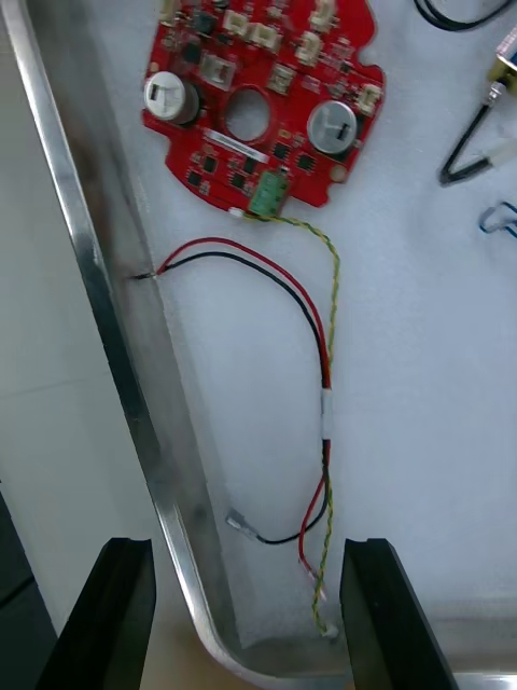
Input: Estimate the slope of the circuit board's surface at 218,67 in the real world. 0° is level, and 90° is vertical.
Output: 11 degrees
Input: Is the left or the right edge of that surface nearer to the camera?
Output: right
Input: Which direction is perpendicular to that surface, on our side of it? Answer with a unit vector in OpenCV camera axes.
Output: (-0.25, 0.39, -0.88)
